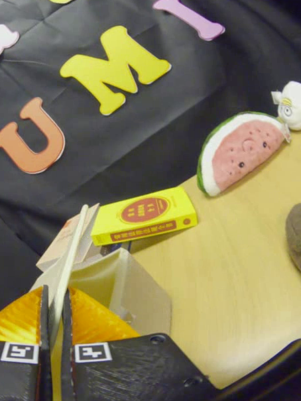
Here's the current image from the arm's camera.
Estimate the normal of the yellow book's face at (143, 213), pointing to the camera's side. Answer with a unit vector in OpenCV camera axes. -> x=-0.25, y=-0.84, z=-0.48
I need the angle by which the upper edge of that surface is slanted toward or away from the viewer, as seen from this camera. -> away by 57°
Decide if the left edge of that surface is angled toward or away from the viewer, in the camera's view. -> away
